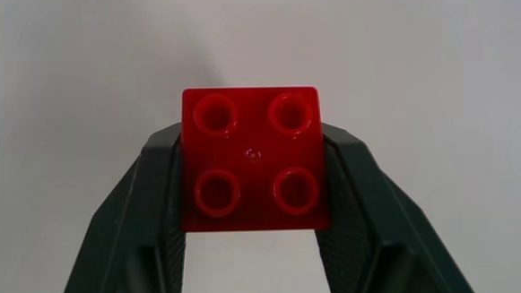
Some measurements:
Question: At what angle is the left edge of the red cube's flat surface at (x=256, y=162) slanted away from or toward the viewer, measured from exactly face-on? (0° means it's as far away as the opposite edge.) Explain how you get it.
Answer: Normal (right, down, forward): x=0.09, y=-0.10, z=-0.99
Result: Toward the viewer by 4 deg.

